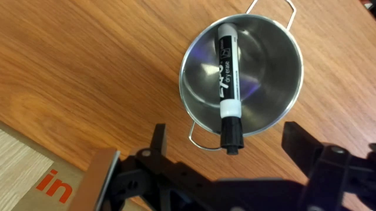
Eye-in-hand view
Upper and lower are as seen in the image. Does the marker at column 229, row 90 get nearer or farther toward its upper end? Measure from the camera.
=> Farther.
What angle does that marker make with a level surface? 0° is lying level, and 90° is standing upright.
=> 38 degrees.
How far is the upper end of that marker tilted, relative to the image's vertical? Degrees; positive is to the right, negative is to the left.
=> -2
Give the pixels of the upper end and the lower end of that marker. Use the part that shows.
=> column 226, row 23 and column 232, row 154
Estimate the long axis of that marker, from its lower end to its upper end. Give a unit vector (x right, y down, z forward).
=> (0.03, -0.94, 0.34)
